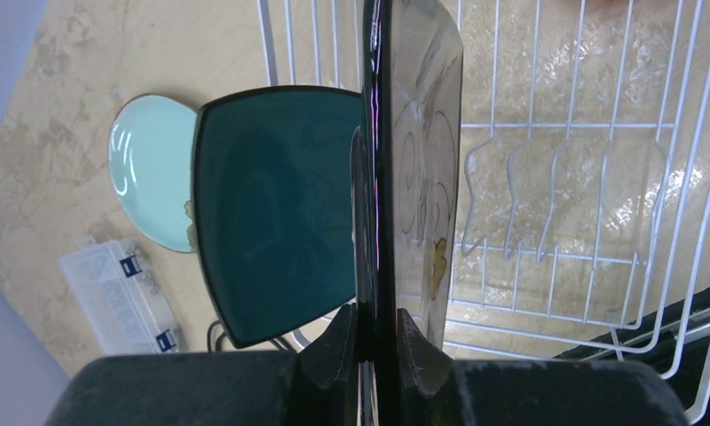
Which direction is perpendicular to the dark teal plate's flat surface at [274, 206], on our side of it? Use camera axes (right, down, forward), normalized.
[0.72, 0.15, -0.68]
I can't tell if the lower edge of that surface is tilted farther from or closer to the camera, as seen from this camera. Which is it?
farther from the camera
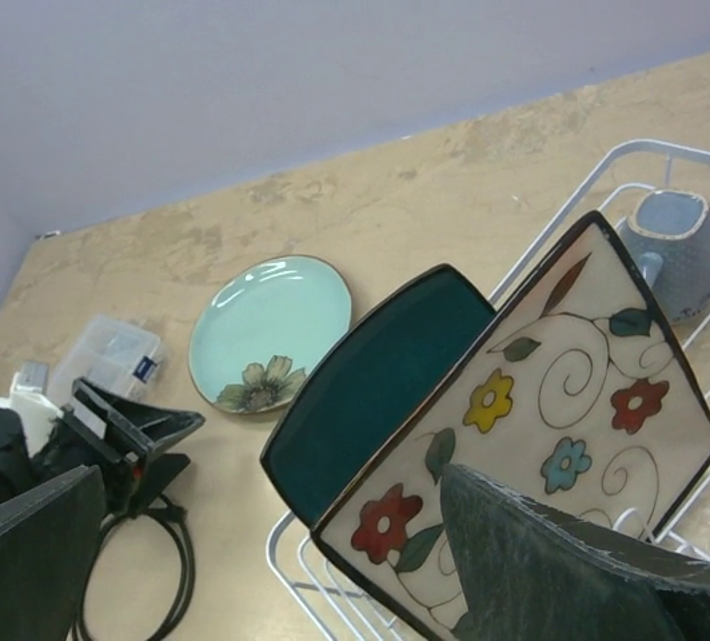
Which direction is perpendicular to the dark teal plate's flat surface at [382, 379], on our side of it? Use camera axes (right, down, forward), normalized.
[0.48, 0.22, -0.85]
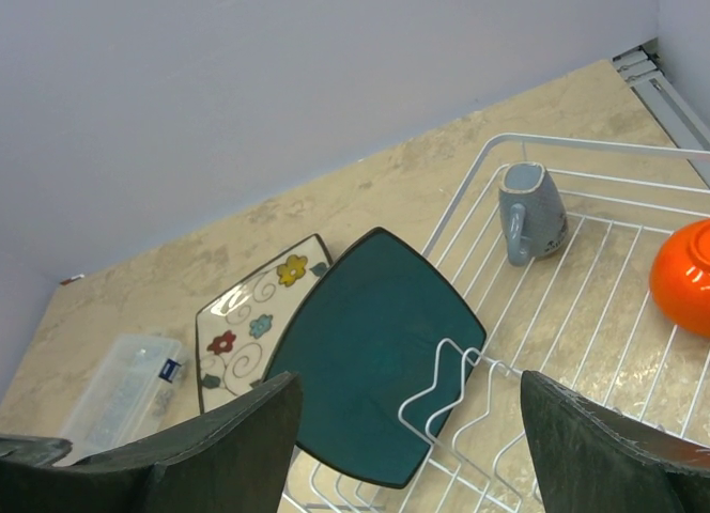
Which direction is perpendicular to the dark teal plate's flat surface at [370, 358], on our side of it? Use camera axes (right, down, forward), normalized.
[0.49, 0.02, -0.87]
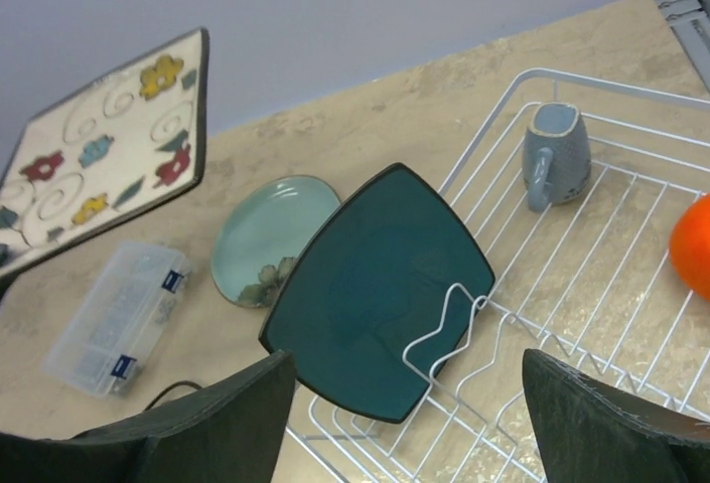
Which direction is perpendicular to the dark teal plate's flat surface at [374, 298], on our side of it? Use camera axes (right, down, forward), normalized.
[0.48, 0.19, -0.85]
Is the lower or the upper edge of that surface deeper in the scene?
the lower edge
